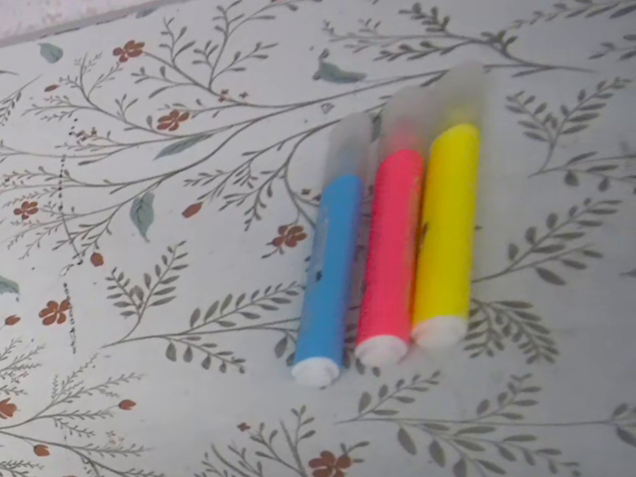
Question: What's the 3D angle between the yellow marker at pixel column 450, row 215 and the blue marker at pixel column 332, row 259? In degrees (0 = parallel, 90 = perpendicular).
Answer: 1 degree

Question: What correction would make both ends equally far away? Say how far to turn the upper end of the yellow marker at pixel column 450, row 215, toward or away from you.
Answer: turn it 46 degrees toward me

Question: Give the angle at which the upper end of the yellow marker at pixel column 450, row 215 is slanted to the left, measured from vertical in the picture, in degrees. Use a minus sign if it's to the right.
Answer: -6

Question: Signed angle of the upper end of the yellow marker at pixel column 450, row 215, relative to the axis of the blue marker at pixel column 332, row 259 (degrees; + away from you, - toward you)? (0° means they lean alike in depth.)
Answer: 0

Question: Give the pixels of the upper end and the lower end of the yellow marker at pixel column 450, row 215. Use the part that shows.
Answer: column 464, row 65 and column 437, row 350

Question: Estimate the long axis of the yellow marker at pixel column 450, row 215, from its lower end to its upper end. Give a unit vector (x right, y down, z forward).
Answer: [0.04, -0.71, 0.70]

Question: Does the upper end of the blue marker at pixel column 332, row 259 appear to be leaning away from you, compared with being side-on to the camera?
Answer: yes

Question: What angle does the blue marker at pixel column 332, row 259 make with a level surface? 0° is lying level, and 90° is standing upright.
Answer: 3 degrees

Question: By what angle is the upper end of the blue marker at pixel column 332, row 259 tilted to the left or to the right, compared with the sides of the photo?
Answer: 8 degrees right

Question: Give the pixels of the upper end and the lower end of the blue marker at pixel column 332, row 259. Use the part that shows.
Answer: column 352, row 114 and column 314, row 387

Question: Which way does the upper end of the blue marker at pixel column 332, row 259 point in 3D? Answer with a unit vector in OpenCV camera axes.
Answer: [0.02, -0.71, 0.71]

